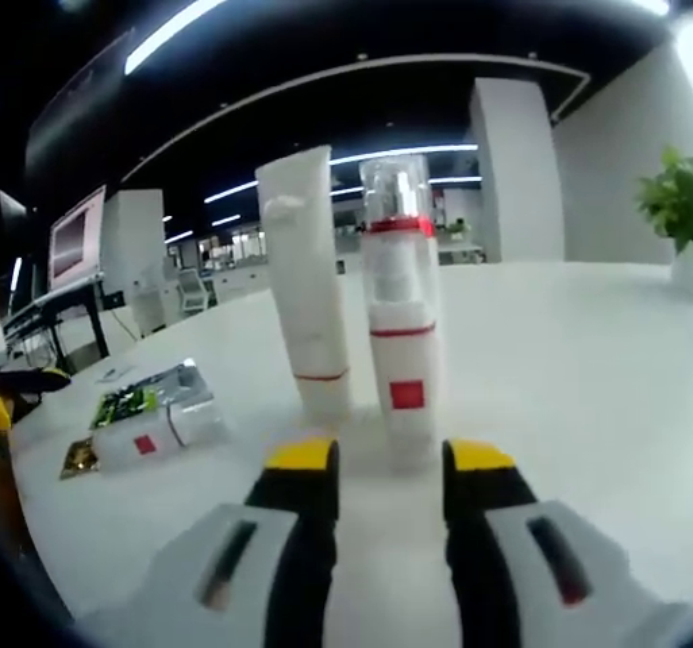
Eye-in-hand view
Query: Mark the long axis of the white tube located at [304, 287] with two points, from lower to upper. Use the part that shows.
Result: [333, 424] and [289, 149]
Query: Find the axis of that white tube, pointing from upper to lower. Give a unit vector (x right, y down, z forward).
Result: [0.15, 0.96, 0.23]
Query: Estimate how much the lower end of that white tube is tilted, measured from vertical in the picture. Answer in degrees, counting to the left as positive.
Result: -9
